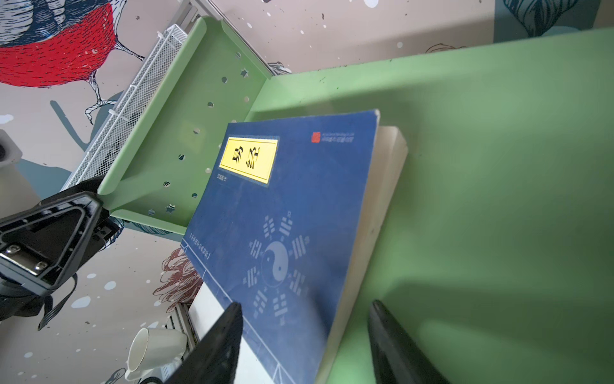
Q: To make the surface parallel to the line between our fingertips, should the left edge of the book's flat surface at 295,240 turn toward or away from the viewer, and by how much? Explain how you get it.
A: Normal (right, down, forward): x=-0.66, y=-0.25, z=-0.71
Line between the fingertips: x=1.00, y=0.00, z=0.02
Result: Turn it 42 degrees toward the viewer.
